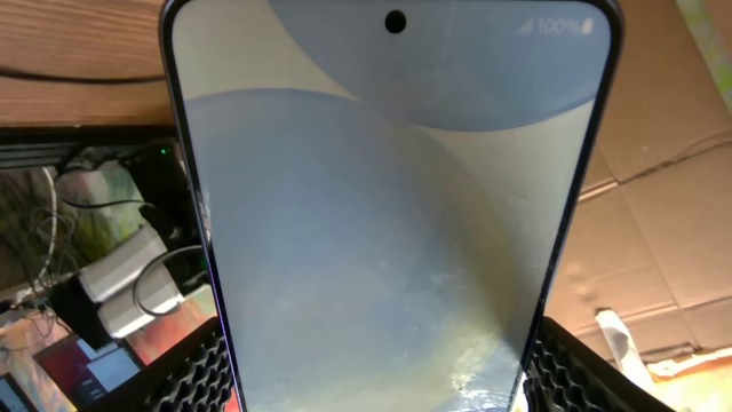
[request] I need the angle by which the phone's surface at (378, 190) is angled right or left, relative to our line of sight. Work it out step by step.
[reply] Normal (right, down, forward): x=-0.02, y=0.45, z=-0.89
Result: 0°.
